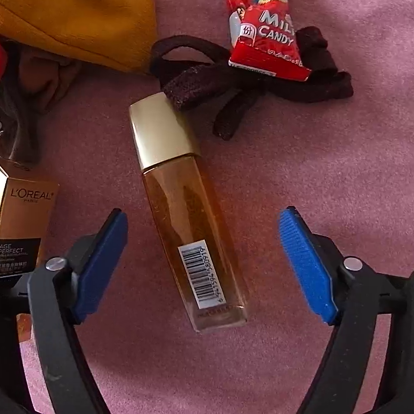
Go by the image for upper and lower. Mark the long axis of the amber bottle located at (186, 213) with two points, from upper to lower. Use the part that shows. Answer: (150, 95) and (228, 329)
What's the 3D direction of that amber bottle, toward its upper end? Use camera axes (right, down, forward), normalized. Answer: [-0.32, -0.95, 0.04]
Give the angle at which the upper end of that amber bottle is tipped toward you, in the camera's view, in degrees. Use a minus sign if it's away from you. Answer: -3
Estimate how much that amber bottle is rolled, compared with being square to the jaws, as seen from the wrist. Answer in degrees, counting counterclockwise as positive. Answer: 22
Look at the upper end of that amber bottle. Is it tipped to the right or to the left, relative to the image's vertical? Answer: Left.
